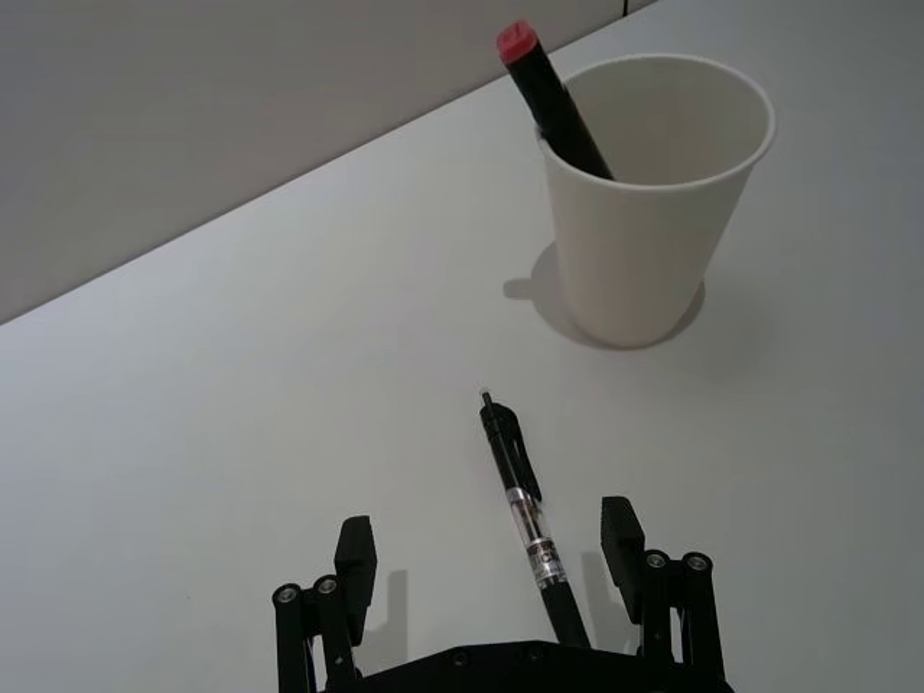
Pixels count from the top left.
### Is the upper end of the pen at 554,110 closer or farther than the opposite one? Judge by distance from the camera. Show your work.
Ends: upper 504,30; lower 600,186
Axis, lower to upper (right, down, forward): (-0.56, -0.43, -0.71)
Result: closer

